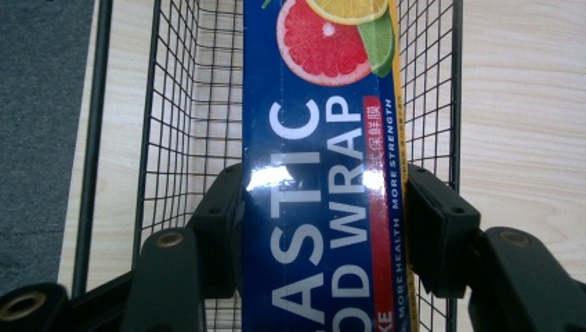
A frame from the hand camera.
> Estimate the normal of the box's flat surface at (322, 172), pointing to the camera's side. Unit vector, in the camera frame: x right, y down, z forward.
x=-0.01, y=-0.16, z=-0.99
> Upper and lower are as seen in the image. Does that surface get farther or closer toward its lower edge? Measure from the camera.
closer
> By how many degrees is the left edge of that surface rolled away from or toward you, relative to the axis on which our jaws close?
1 deg away from me
